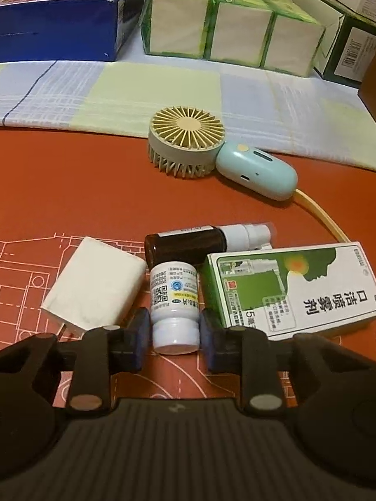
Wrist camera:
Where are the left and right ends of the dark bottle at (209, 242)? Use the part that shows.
(144, 252) and (273, 232)
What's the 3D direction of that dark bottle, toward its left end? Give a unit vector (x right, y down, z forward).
[-0.92, 0.14, -0.37]
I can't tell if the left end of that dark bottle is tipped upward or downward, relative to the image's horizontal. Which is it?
downward
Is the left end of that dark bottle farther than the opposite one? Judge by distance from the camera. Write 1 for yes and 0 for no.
0
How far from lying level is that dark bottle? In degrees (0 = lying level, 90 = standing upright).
6°
